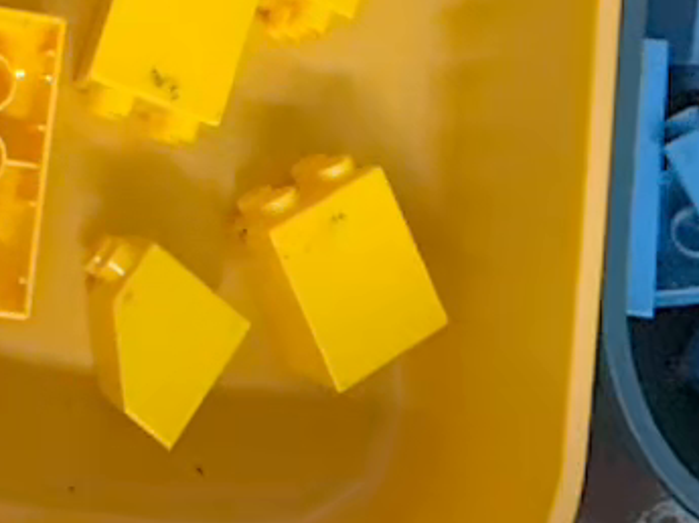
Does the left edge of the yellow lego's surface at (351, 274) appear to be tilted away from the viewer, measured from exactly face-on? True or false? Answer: False.
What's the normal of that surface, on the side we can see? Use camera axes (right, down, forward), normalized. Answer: (0.39, 0.08, -0.92)
